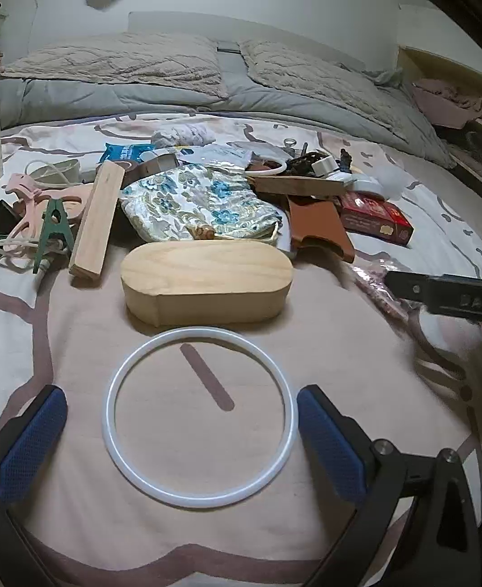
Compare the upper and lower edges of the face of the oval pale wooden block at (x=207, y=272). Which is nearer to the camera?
The lower edge
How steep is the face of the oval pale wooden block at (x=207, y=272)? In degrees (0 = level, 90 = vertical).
2 degrees
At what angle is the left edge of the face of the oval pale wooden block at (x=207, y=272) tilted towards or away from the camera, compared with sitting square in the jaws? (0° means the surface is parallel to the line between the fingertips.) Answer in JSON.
{"direction": "away", "degrees": 1}
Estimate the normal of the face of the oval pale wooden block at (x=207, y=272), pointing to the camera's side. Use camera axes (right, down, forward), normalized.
x=0.17, y=-0.67, z=-0.72
